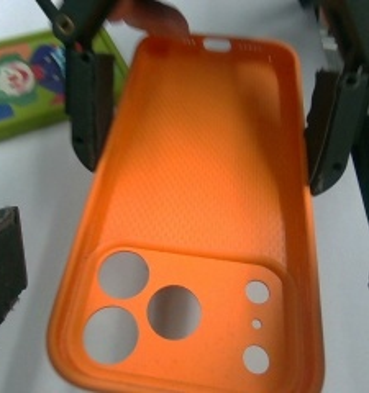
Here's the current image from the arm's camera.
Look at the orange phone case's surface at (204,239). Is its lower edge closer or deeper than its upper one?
closer
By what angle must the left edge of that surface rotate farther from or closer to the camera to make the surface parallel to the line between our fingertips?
turn it closer to the camera by 1°
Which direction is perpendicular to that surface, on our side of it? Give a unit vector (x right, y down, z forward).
[0.03, -0.54, -0.84]
